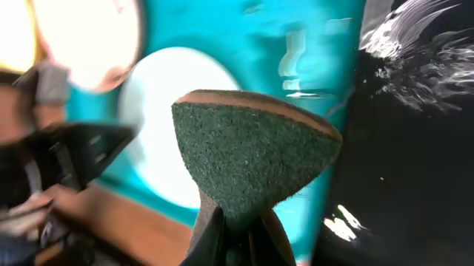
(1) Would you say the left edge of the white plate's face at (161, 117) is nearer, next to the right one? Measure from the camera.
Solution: No
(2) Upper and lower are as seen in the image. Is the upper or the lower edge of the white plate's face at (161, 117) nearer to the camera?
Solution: Upper
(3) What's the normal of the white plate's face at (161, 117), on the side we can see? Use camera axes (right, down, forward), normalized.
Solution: x=-0.43, y=0.24, z=-0.87
